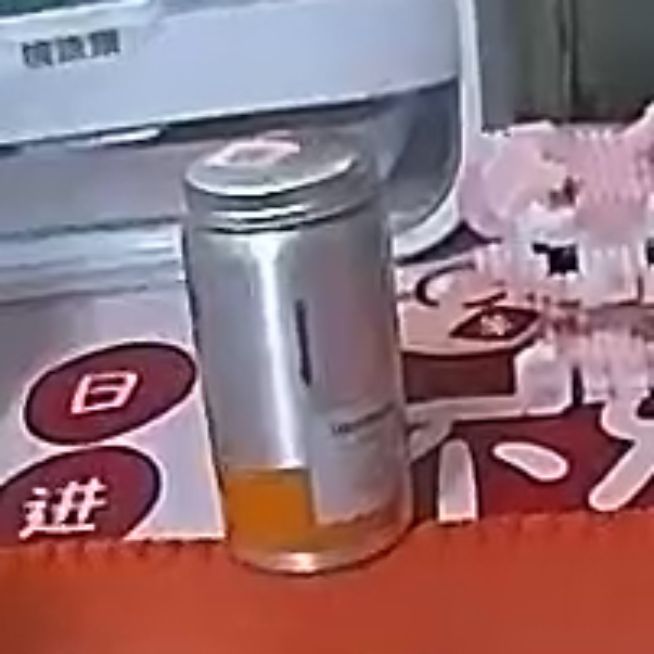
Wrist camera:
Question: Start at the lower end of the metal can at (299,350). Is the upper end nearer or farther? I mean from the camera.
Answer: nearer

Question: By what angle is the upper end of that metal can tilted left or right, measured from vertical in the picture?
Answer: left by 7°

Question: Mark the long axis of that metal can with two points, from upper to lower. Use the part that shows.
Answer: (276,131) and (326,571)

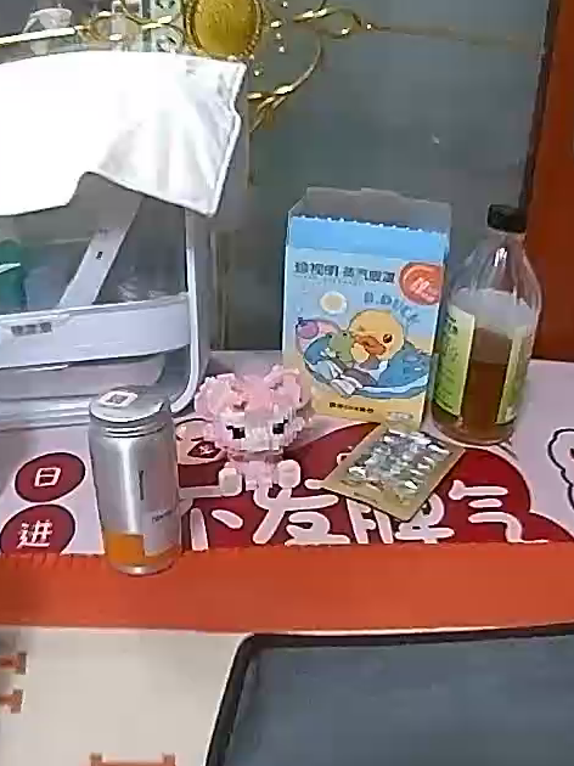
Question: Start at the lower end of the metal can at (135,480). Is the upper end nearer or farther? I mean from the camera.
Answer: nearer

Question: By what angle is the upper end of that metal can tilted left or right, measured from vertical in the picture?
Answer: left by 6°

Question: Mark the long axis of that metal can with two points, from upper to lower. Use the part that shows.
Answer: (125,387) and (146,574)

